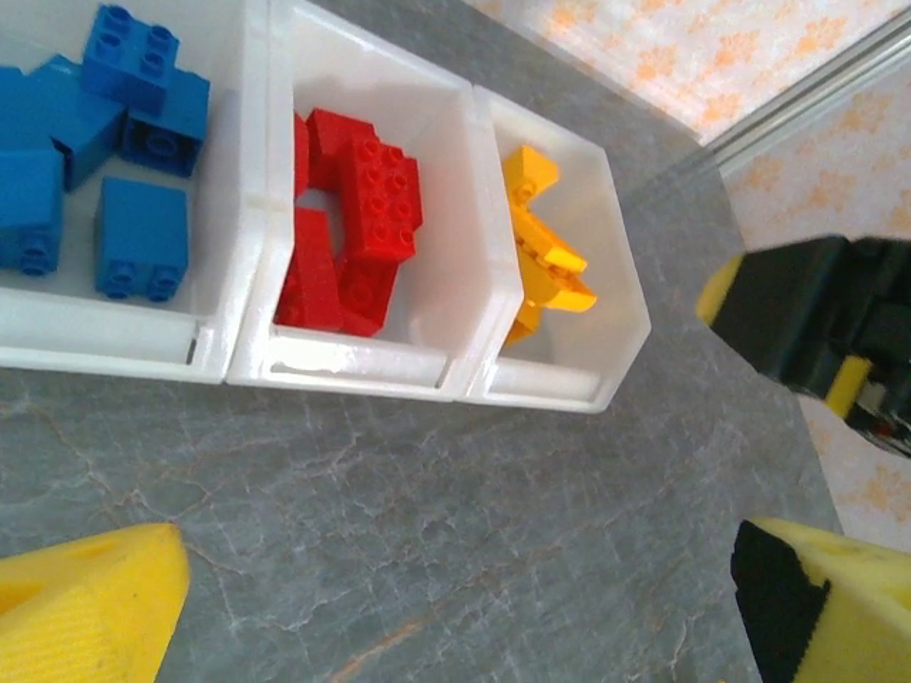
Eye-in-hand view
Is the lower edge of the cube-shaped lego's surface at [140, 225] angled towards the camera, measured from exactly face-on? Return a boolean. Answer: True
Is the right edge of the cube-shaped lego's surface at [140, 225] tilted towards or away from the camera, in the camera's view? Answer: Away
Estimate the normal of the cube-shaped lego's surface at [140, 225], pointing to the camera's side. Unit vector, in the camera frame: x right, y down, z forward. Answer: [0.58, -0.37, -0.73]
